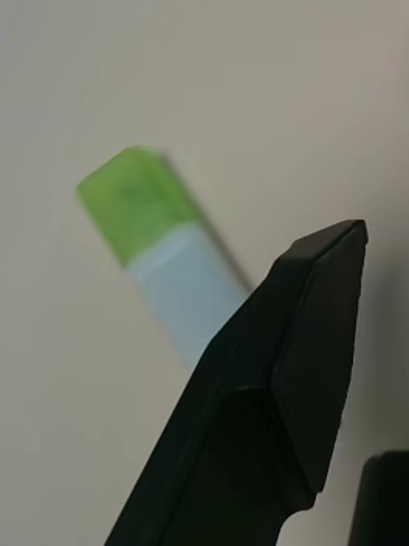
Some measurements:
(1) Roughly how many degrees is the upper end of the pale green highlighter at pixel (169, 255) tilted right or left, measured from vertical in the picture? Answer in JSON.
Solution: {"direction": "left", "degrees": 30}
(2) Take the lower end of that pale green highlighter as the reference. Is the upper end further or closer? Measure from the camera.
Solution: further
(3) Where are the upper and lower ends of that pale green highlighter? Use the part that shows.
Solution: (111, 155) and (224, 349)
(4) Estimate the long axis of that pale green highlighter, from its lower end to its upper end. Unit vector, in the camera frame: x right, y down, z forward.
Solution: x=-0.44, y=-0.80, z=0.40
